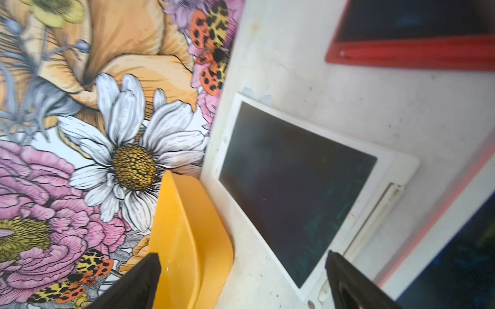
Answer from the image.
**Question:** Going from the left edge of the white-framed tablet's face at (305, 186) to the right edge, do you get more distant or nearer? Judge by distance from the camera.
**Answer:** nearer

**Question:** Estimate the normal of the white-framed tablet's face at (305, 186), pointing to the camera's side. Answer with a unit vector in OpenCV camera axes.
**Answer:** [-0.77, -0.10, -0.63]

